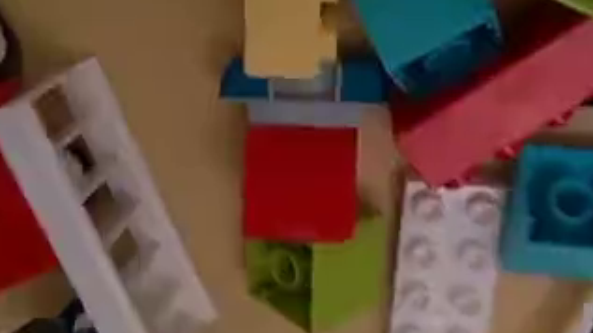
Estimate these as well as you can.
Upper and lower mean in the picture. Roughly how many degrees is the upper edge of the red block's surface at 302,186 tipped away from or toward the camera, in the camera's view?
5 degrees away

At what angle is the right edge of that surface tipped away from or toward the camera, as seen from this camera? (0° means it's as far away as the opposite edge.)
4 degrees toward

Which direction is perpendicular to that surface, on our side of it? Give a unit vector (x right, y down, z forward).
[-0.08, -0.11, -0.99]

